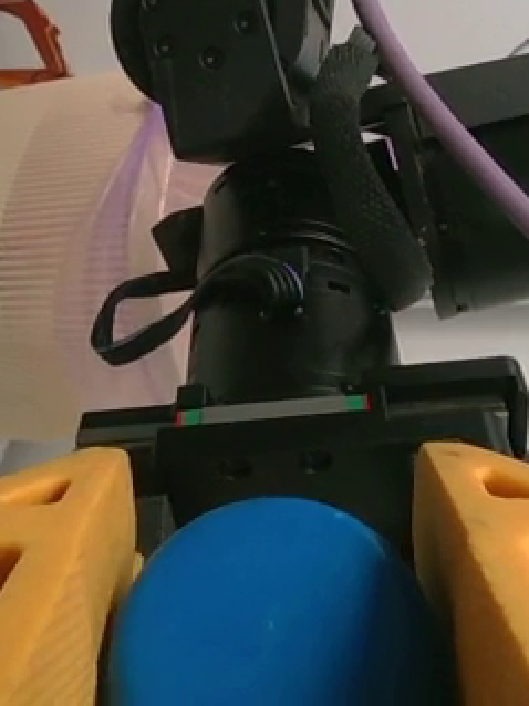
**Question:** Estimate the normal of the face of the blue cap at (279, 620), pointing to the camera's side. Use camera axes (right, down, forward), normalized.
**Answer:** [-0.02, -0.59, -0.81]

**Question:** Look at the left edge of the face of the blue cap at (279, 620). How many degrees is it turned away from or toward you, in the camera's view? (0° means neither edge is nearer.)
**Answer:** 0°

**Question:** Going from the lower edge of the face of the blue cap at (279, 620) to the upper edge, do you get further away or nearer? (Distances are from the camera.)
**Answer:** further away

